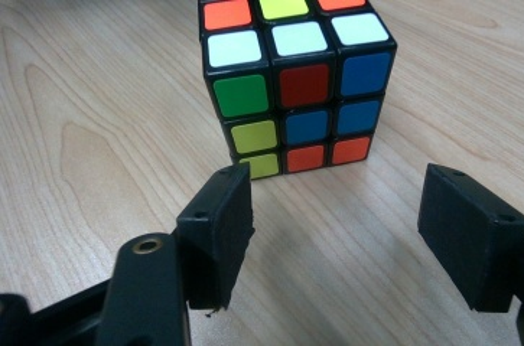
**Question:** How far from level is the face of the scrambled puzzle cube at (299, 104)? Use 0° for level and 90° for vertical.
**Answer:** 90 deg

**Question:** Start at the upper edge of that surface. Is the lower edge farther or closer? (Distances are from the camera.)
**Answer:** farther

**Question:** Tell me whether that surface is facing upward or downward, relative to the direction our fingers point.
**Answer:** down

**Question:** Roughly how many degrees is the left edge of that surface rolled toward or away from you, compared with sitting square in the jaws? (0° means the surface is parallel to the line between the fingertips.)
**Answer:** 13 deg toward

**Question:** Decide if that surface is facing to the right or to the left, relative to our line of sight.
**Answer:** right

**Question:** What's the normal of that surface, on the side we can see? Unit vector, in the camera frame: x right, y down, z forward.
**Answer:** x=0.15, y=0.81, z=-0.56

